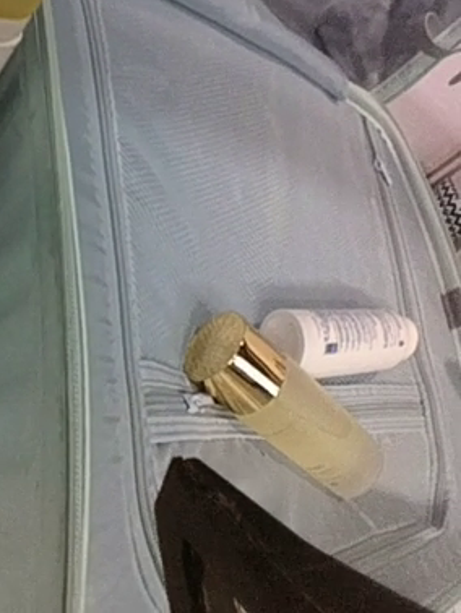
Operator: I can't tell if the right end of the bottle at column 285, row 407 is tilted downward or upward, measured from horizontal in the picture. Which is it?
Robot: Downward
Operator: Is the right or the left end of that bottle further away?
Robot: The right end
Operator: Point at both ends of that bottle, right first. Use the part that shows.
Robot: column 376, row 481 and column 194, row 335
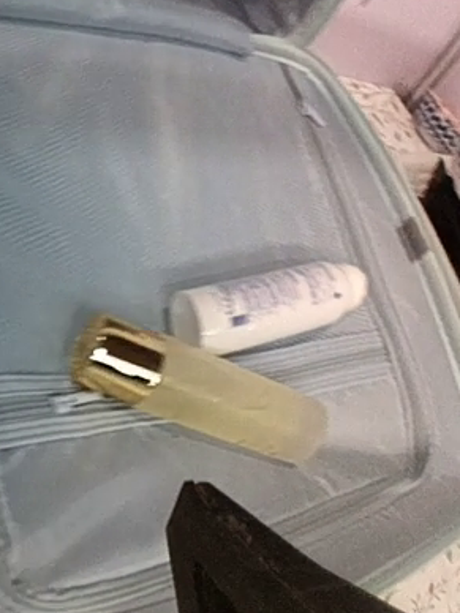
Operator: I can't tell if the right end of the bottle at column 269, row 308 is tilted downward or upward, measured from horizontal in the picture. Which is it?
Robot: Upward
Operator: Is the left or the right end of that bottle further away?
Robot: The right end
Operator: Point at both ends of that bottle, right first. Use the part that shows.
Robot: column 367, row 285 and column 171, row 328
